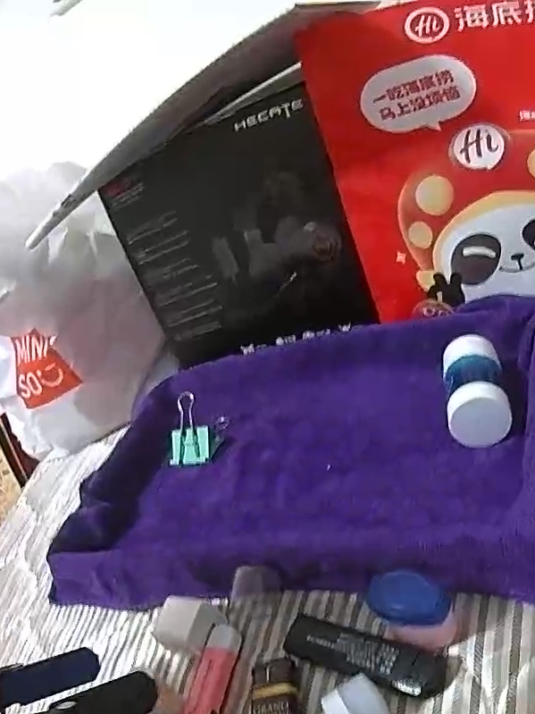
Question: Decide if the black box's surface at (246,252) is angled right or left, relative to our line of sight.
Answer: left

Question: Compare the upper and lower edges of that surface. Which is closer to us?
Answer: upper

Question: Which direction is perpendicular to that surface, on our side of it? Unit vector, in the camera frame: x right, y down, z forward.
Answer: (-0.36, 0.52, -0.77)

